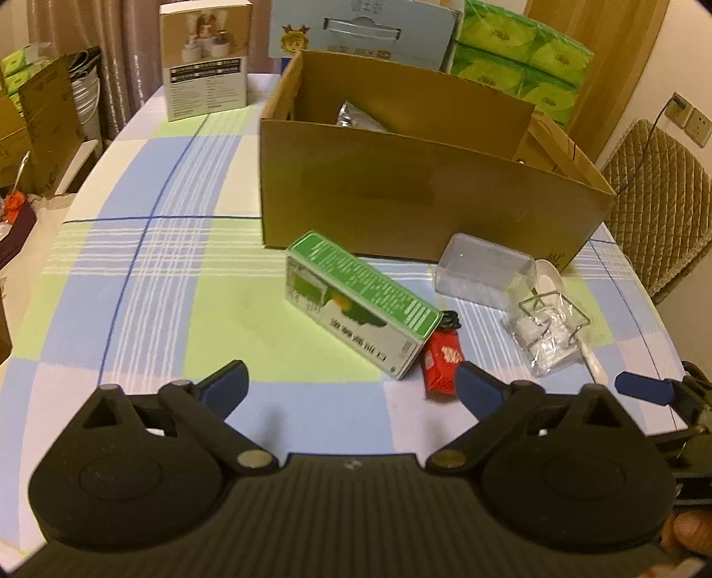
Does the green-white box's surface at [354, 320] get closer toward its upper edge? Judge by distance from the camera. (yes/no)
yes
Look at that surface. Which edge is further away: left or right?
left
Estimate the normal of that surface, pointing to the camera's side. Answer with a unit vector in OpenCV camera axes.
x=-0.57, y=0.55, z=-0.61
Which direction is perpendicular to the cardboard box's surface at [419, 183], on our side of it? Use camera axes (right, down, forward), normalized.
x=0.02, y=0.81, z=-0.58
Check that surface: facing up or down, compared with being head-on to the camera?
down
